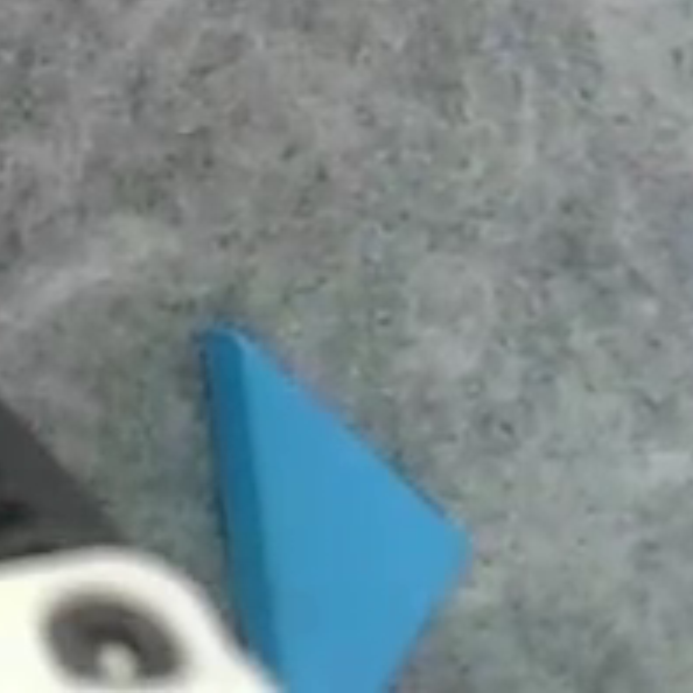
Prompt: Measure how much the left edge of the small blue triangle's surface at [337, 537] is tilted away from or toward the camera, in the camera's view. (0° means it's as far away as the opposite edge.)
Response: 34° toward

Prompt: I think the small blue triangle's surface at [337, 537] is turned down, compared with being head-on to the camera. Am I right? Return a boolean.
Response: true

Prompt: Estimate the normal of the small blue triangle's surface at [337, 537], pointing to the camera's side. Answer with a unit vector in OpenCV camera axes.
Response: (0.56, 0.09, -0.82)

